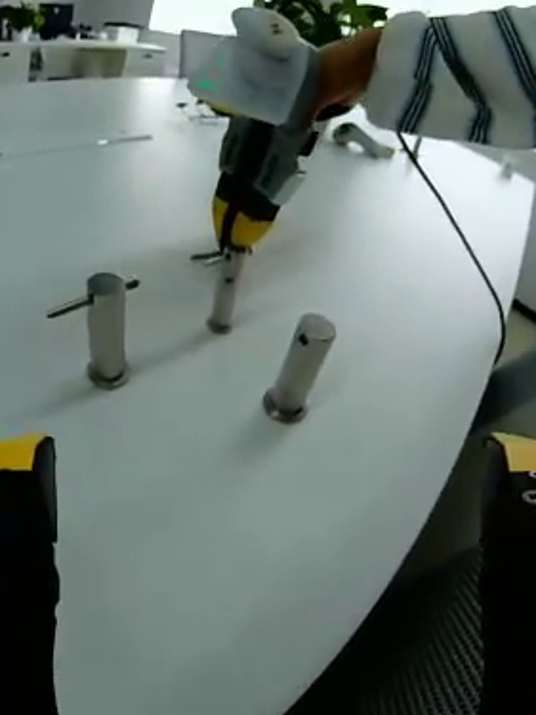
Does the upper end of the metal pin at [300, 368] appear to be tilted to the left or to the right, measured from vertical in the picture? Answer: Right
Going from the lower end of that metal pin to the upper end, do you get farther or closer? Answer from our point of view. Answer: Closer
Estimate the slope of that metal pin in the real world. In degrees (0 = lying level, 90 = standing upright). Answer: 89°
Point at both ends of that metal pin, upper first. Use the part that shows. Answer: [324, 316] and [276, 419]
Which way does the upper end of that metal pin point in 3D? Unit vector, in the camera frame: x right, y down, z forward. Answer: x=0.25, y=-0.68, z=-0.69
